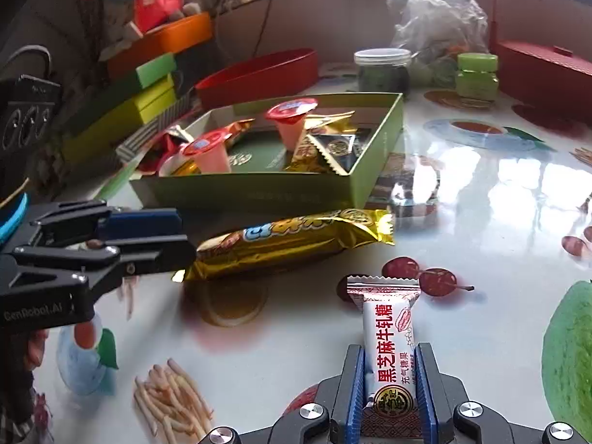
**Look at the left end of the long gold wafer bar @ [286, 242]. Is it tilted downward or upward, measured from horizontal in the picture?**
down

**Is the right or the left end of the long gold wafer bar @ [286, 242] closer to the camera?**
right

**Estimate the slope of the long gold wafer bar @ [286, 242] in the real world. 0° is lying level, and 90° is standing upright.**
2 degrees

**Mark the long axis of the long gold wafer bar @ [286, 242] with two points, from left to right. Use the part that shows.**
[181, 267] and [393, 221]

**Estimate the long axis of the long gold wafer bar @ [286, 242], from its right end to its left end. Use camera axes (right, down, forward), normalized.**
(-0.95, 0.20, 0.24)

